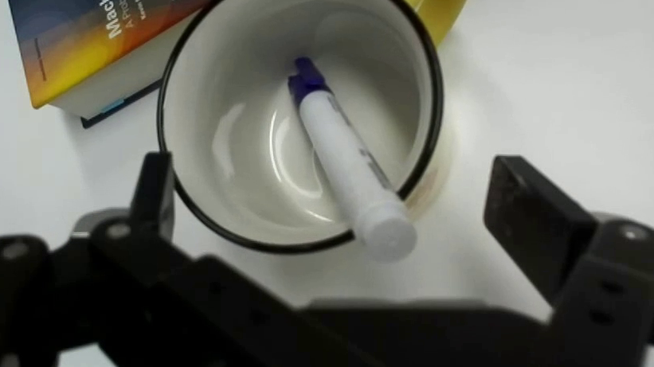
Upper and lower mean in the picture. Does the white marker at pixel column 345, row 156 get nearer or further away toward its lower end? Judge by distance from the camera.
nearer
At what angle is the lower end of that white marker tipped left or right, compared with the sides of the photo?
right by 28 deg
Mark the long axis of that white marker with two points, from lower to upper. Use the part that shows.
column 400, row 259 and column 294, row 60
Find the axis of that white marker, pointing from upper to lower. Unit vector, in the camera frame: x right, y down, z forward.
x=0.20, y=0.49, z=-0.85
